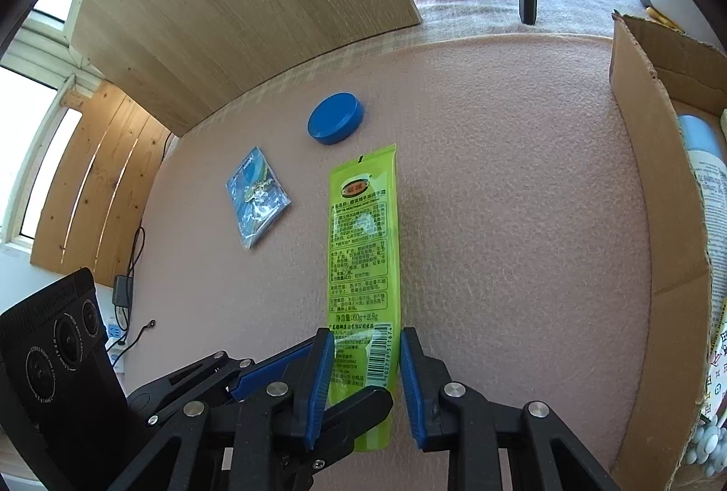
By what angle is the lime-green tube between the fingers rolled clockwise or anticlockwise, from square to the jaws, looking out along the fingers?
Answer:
2 degrees anticlockwise
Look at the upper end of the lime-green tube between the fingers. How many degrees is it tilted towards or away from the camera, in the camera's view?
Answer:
15 degrees away
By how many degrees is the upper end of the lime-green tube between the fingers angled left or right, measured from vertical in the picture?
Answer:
2 degrees left
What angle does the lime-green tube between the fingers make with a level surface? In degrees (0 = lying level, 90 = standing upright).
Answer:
1 degree
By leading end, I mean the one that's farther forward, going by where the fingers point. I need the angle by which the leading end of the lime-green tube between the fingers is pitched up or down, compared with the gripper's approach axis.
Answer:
61 degrees up
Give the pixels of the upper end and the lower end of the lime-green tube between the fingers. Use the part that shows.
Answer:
[360, 144] and [367, 404]
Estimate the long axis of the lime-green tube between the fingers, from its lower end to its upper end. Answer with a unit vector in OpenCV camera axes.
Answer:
[-0.03, -0.95, 0.30]
